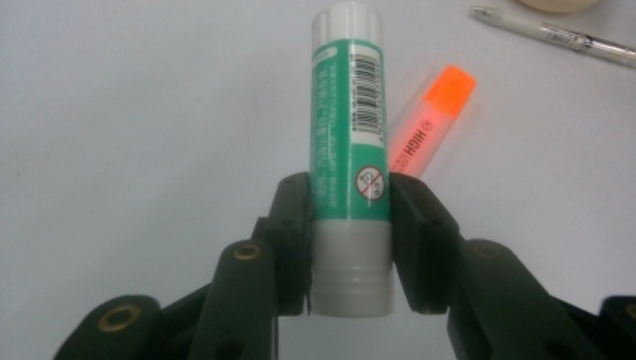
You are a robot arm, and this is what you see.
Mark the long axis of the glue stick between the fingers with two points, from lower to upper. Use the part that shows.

(352, 317) and (347, 2)

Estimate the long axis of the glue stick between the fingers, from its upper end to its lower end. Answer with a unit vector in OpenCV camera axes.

x=0.01, y=1.00, z=-0.07

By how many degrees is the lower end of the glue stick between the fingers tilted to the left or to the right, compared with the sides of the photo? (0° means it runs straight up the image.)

1 deg to the right.

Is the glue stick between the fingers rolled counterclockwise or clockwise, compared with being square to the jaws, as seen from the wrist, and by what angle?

1 deg counterclockwise.

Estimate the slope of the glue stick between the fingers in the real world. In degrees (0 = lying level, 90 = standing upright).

17 deg.

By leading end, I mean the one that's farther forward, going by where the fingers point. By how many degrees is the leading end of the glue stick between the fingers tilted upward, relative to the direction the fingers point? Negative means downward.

68

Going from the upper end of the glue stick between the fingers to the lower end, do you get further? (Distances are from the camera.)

No.

